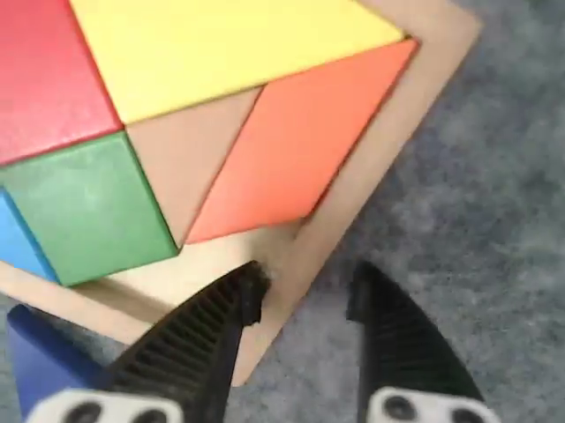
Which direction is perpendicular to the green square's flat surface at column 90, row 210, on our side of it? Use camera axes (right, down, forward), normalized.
(0.00, 0.39, -0.92)
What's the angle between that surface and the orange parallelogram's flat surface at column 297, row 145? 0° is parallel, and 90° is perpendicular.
1°
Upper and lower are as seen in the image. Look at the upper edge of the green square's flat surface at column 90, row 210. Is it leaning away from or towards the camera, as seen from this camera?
towards the camera
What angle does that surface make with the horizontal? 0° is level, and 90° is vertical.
3°
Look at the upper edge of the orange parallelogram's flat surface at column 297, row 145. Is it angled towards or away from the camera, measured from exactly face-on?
towards the camera
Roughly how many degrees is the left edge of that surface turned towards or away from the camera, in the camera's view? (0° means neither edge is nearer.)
towards the camera by 2°
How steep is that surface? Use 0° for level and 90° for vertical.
3°
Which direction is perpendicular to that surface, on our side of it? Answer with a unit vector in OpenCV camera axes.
(0.00, 0.38, -0.92)
